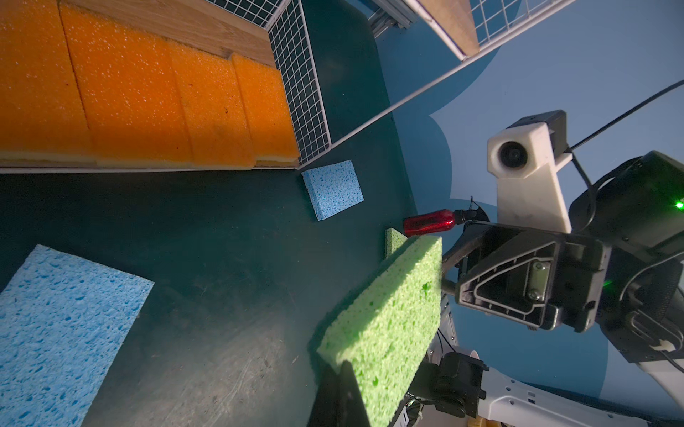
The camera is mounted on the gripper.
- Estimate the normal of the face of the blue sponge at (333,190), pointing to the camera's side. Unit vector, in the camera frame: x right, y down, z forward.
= [0.73, -0.20, -0.66]
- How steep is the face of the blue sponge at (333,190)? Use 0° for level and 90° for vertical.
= 1 deg.
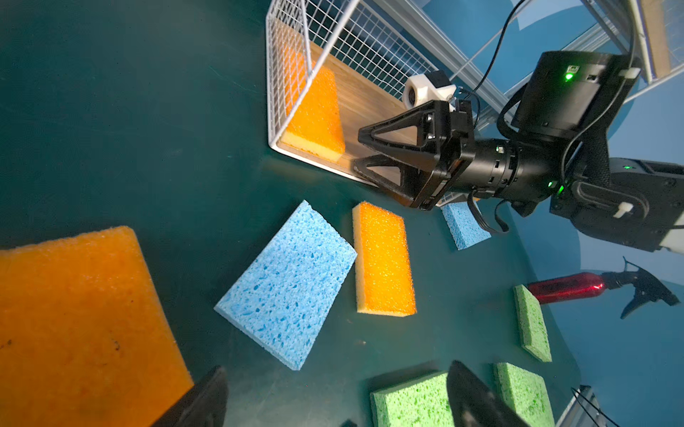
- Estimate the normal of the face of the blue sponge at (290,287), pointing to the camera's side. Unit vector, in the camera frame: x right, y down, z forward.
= [0.60, -0.41, -0.69]
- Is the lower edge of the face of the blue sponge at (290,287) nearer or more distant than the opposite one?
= Nearer.
